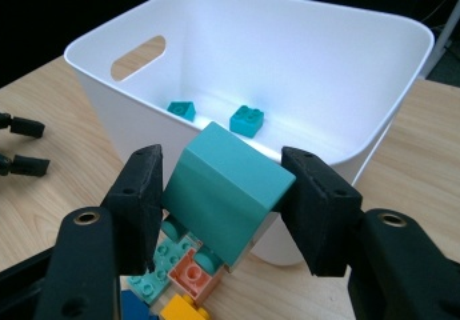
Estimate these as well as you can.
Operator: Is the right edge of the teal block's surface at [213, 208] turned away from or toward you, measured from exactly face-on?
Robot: Toward
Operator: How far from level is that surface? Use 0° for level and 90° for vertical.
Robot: 57 deg
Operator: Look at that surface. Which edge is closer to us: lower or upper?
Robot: Upper
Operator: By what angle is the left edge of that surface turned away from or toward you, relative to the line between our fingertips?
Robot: 30 deg away
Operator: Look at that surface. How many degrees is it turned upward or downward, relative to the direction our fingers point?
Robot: 3 deg up
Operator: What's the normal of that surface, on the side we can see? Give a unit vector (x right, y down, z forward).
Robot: x=-0.40, y=0.22, z=-0.89
